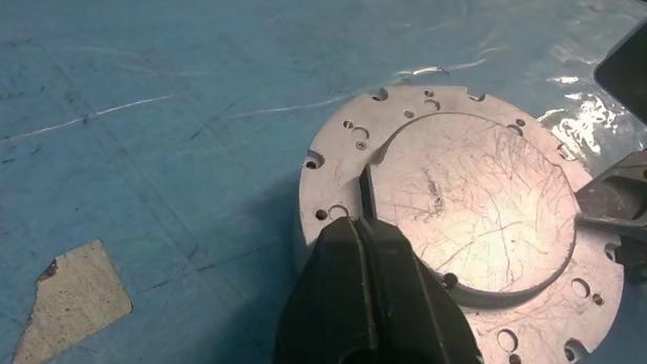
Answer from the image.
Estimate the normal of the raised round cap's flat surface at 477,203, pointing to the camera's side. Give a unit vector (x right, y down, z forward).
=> (0.20, -0.54, -0.82)
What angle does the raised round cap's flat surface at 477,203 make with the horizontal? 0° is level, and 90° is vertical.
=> 11 degrees
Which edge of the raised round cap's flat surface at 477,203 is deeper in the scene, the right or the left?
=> Right
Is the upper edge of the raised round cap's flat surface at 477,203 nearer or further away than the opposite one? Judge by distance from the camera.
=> Further away
